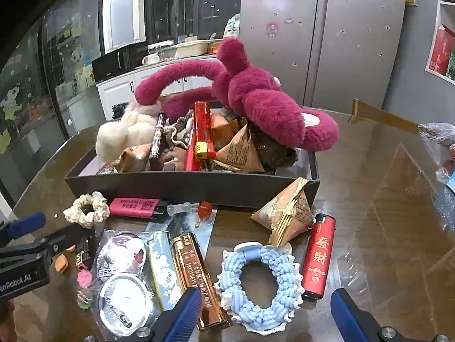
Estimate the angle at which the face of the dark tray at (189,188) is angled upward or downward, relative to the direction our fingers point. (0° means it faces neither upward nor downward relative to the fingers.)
37° down
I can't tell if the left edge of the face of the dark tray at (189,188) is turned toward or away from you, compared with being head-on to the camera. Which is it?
away
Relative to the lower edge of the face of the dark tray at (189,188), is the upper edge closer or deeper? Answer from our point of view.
closer
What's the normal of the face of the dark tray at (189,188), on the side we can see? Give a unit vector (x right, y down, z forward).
(-0.20, 0.57, -0.80)
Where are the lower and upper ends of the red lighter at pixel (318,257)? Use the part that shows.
(310,301) and (324,213)
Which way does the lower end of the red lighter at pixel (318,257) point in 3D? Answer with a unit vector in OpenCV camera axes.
(-0.39, 0.57, -0.72)
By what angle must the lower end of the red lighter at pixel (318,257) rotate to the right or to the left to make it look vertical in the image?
turn it 9° right
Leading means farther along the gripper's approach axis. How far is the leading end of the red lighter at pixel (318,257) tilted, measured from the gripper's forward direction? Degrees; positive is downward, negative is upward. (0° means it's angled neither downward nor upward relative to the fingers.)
-38
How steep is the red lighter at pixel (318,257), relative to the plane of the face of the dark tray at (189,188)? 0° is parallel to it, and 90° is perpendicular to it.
78°
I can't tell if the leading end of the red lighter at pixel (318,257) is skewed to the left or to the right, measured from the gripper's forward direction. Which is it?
right
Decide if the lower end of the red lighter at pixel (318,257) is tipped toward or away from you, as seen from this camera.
toward
